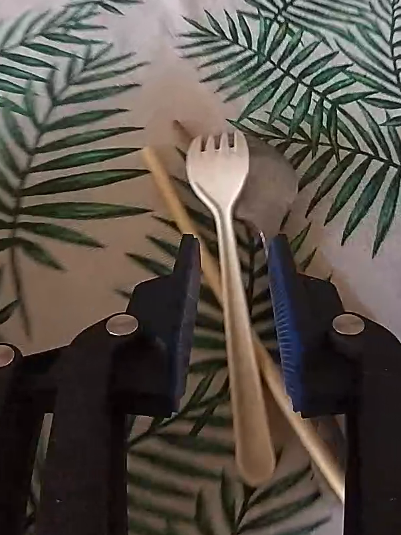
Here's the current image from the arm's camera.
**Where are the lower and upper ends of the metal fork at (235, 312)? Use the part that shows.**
(259, 485) and (214, 134)

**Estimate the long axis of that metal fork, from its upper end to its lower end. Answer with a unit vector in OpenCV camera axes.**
x=0.10, y=0.99, z=-0.07

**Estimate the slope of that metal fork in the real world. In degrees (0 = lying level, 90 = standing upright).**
11 degrees

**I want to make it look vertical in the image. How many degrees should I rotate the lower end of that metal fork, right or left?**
turn it left by 7 degrees

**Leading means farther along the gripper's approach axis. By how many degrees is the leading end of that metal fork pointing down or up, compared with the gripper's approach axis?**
up by 54 degrees

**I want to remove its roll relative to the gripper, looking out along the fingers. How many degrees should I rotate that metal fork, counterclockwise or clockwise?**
turn it clockwise by 9 degrees

